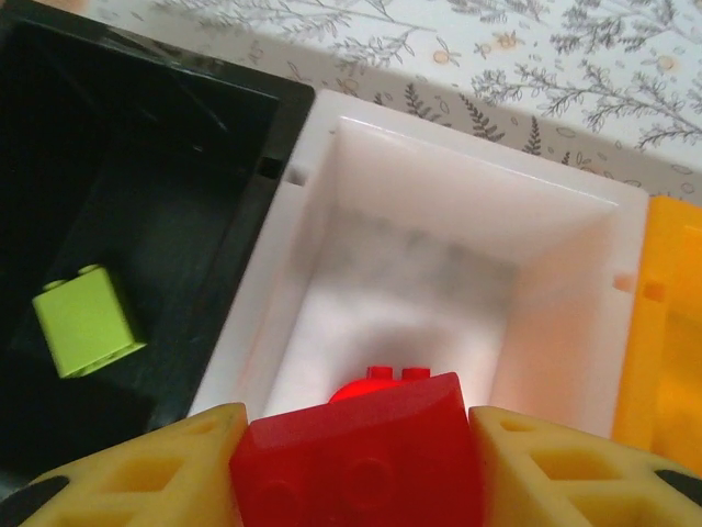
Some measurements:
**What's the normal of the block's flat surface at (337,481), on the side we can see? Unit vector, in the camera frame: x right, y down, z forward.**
(0.09, -0.12, -0.99)

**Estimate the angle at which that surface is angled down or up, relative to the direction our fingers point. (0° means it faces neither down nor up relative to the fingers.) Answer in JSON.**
{"direction": "up", "degrees": 32}

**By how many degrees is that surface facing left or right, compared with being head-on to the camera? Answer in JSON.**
{"direction": "right", "degrees": 4}

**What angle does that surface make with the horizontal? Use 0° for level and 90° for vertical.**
8 degrees

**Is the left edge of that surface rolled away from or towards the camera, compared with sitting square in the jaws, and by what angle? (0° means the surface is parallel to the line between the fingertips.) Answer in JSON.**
{"direction": "towards", "degrees": 6}

